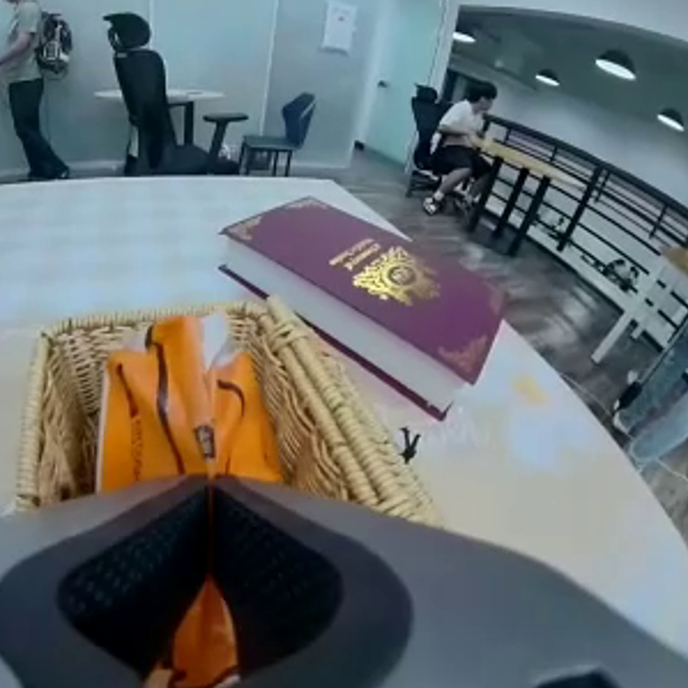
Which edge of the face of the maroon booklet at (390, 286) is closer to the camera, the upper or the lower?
lower

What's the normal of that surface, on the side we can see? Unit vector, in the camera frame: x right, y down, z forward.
x=0.28, y=-0.68, z=-0.67

